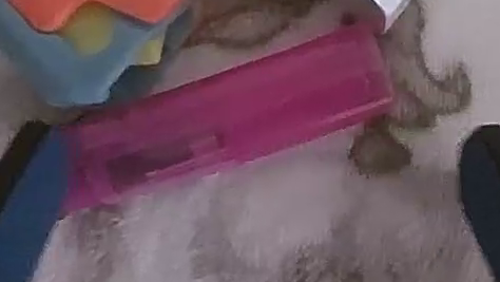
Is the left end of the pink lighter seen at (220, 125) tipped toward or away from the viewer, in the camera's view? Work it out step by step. Ends: left (51, 177); right (387, 66)
Axis, right to left (right, down, forward): [-0.94, 0.32, 0.12]
Result: away from the viewer
